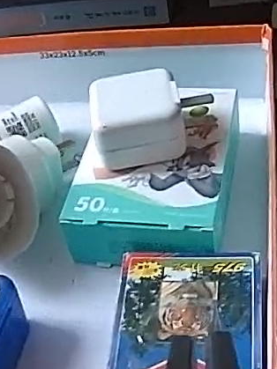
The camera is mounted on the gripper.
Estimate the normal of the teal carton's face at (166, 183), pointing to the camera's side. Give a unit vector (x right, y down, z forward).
x=-0.14, y=-0.71, z=-0.69
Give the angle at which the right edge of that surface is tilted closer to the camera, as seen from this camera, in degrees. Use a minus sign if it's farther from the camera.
9
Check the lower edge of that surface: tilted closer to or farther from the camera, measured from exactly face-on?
closer
